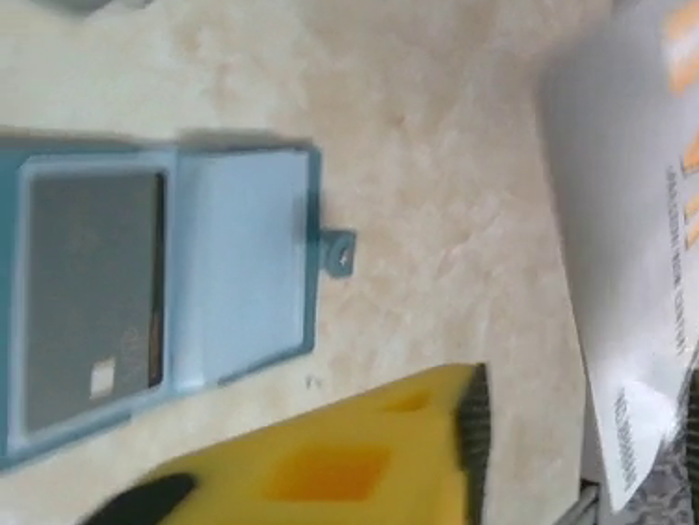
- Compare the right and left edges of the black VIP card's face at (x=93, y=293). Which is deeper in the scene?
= right
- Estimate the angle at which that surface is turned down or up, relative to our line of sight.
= 10° down
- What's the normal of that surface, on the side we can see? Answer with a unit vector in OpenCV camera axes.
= [0.81, 0.11, -0.58]
